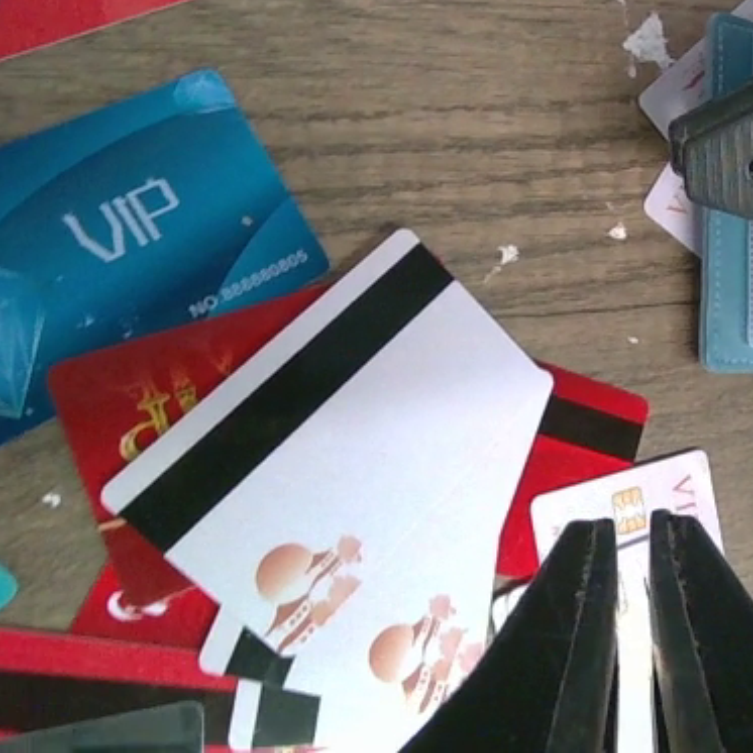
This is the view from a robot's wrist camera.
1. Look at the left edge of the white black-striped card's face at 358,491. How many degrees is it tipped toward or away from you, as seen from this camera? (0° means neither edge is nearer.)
9° toward me
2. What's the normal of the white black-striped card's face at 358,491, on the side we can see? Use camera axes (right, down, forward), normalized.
(0.17, 0.02, -0.99)
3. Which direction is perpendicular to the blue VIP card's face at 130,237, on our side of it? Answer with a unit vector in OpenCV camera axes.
(0.15, 0.00, -0.99)
